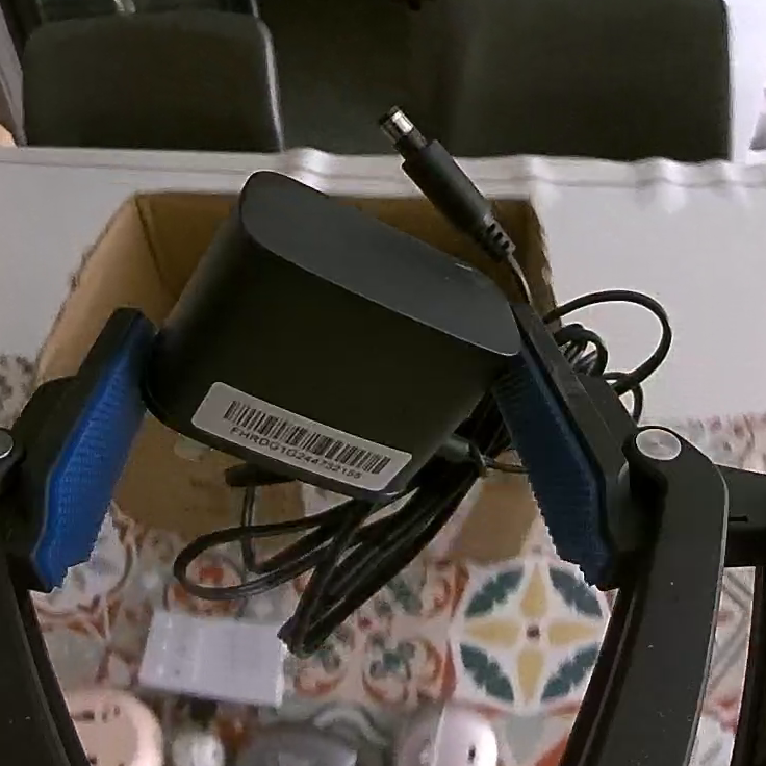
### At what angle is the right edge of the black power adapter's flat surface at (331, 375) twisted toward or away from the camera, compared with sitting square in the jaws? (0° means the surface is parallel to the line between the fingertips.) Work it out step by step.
Normal (right, down, forward): [0.06, 0.62, -0.79]
Line between the fingertips: [1.00, -0.02, 0.10]
Result: 2° toward the camera

